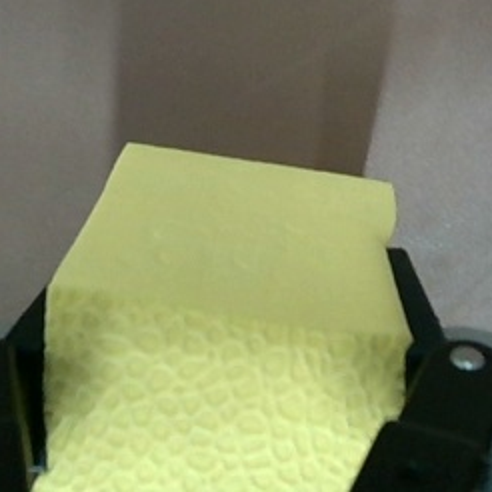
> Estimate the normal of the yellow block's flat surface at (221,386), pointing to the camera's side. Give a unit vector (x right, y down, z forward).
[0.00, 0.38, -0.92]
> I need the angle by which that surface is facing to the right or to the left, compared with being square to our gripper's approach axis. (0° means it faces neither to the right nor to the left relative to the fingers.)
3 degrees right
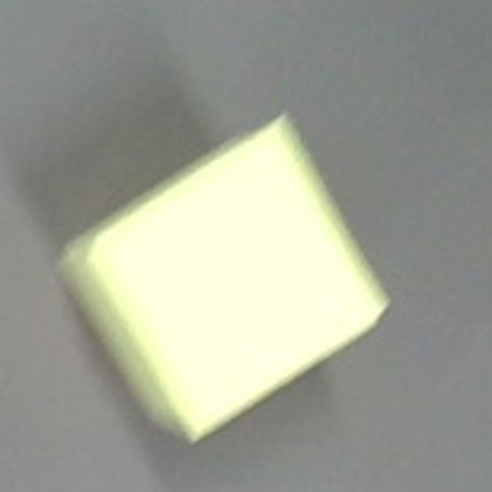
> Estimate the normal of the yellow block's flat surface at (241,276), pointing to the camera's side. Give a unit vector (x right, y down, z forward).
[0.26, -0.03, -0.96]
